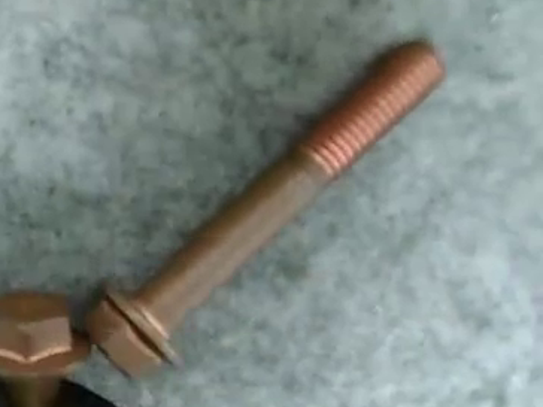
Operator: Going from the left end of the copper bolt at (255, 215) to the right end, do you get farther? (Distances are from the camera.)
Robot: yes
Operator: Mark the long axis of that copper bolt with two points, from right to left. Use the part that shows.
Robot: (433, 48) and (106, 354)
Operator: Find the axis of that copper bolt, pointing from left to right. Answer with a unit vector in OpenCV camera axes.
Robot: [0.69, -0.67, 0.26]
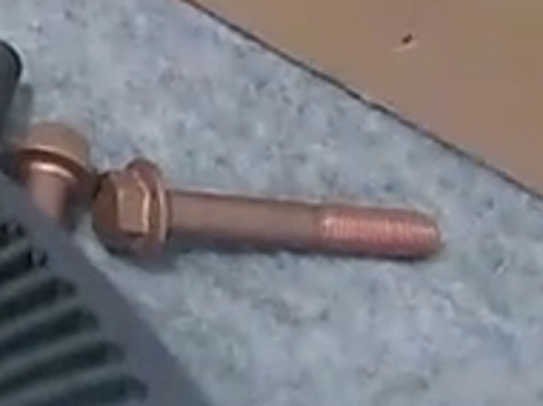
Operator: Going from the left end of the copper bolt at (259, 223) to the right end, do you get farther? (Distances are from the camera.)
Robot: yes
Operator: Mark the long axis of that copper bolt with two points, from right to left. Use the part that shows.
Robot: (441, 239) and (92, 208)
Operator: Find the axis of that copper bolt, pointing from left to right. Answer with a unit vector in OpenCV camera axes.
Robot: [0.84, 0.04, 0.55]
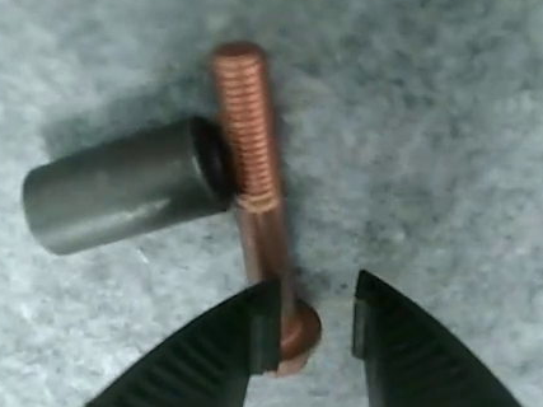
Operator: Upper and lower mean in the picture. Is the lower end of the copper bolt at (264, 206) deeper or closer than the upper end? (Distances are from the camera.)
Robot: deeper
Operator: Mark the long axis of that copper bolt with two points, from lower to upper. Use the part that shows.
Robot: (301, 371) and (226, 43)
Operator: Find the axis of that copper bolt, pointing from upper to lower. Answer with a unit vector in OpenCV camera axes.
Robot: [0.17, 0.77, 0.62]
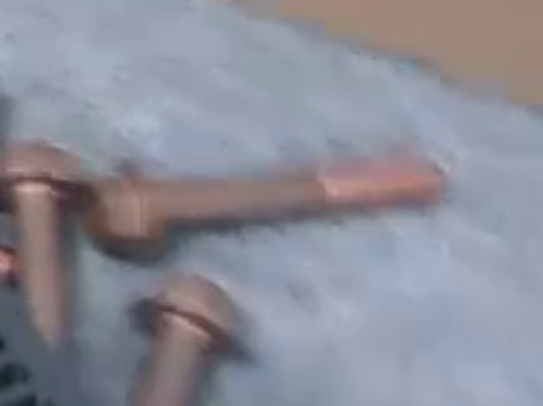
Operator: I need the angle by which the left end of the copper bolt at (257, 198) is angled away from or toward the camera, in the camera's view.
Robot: toward the camera by 30 degrees
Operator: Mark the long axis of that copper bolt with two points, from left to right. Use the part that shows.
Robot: (85, 220) and (444, 174)
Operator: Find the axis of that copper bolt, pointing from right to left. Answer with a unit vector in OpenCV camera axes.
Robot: [-0.85, 0.15, -0.51]
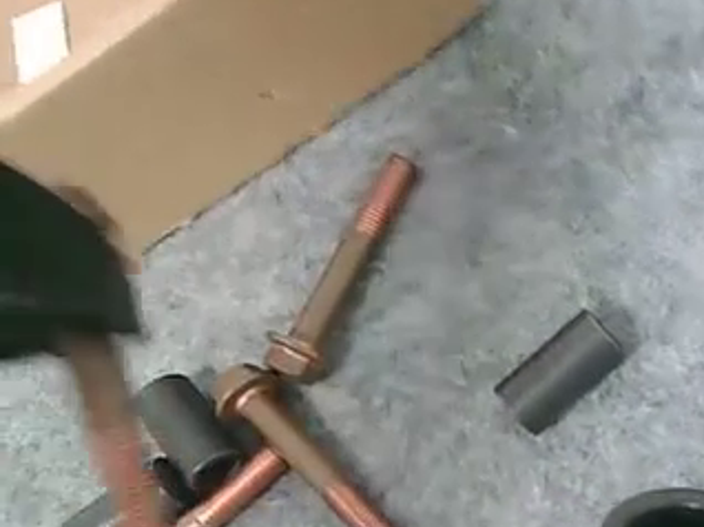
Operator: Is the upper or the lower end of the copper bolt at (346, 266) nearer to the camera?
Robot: the lower end
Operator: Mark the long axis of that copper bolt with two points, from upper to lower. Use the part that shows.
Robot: (407, 158) and (284, 374)
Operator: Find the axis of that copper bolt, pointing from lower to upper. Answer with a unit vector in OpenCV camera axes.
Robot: [0.47, -0.85, 0.22]
